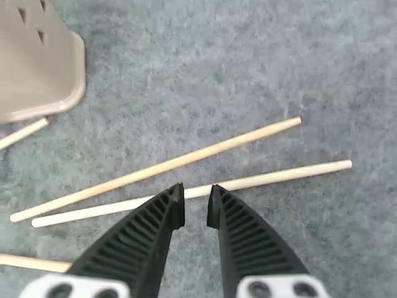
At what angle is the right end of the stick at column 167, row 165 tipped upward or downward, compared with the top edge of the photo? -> 19° upward
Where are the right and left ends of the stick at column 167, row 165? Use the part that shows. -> column 300, row 119 and column 10, row 220
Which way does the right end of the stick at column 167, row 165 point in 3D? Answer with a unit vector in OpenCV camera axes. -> [0.94, -0.33, -0.02]
